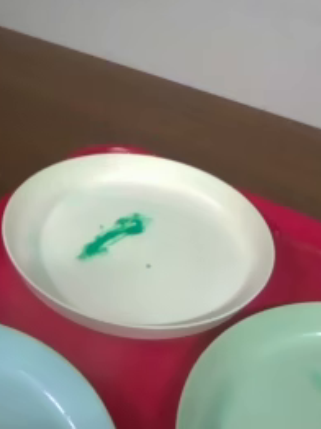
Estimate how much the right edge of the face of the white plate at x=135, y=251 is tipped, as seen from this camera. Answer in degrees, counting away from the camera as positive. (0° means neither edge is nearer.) 10
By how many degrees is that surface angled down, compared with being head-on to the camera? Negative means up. -47
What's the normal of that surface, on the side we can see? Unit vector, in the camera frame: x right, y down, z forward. [0.15, -0.77, -0.62]
